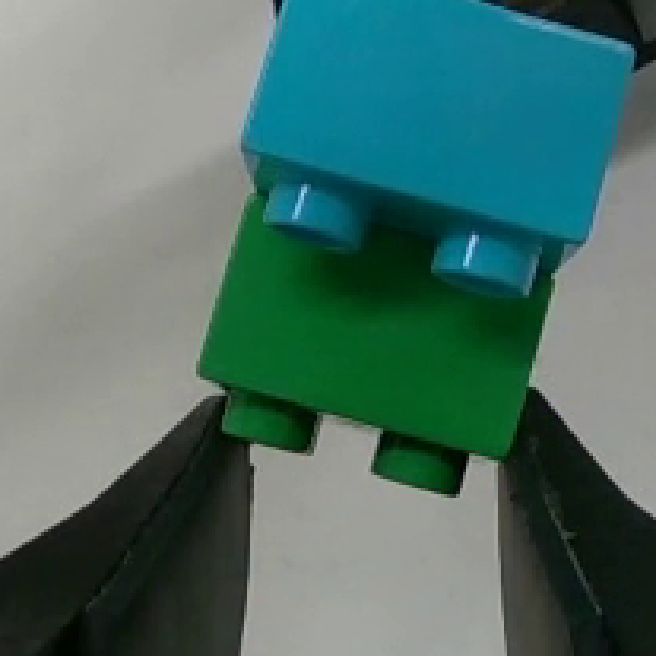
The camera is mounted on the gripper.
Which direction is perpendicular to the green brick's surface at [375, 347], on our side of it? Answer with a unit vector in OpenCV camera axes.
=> [0.00, -0.01, -1.00]
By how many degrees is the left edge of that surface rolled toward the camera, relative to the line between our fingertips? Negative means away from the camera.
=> 5
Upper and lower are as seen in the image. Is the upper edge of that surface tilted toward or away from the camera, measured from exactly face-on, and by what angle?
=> 0 deg
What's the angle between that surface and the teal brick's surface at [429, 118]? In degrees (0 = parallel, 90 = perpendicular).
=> 6 deg
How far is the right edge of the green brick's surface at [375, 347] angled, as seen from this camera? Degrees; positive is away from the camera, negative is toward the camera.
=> 2
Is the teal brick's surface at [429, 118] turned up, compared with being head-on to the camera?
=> yes
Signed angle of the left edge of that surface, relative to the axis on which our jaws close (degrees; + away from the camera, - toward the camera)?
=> -3
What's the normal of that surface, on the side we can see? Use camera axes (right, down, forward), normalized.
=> [-0.03, -0.10, -0.99]
